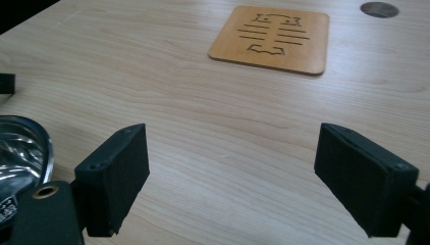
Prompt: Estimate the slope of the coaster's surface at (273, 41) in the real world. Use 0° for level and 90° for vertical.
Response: 1°

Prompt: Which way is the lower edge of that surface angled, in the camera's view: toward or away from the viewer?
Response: toward the viewer

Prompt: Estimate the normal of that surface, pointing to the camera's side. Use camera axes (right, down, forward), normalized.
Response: [-0.07, -0.62, -0.78]

